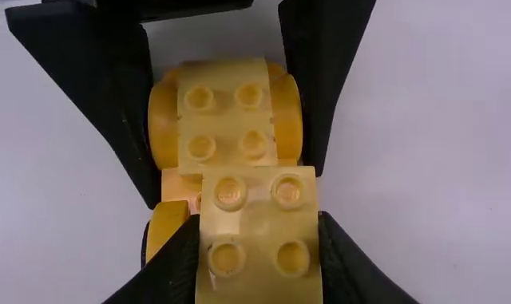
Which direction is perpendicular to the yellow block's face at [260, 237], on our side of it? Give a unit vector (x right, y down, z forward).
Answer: (0.00, -0.26, -0.97)
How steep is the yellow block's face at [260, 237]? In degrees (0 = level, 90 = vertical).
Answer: 2 degrees
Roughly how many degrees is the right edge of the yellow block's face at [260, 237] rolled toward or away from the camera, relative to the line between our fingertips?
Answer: 1 degree away
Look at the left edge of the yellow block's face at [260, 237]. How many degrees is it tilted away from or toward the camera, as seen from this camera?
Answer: 1 degree toward
